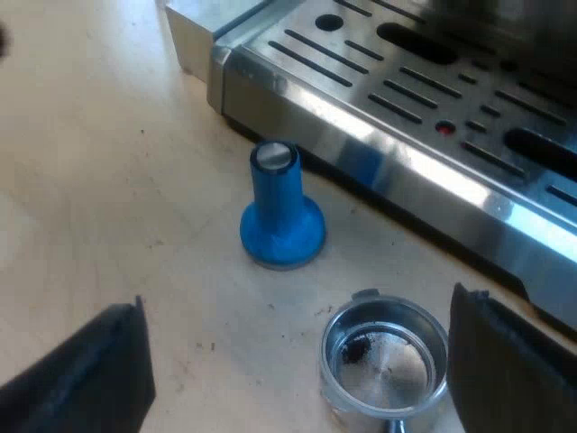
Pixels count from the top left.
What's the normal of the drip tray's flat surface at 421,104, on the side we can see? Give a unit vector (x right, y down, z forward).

[-0.06, -0.60, -0.80]

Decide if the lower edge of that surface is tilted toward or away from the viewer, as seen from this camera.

toward

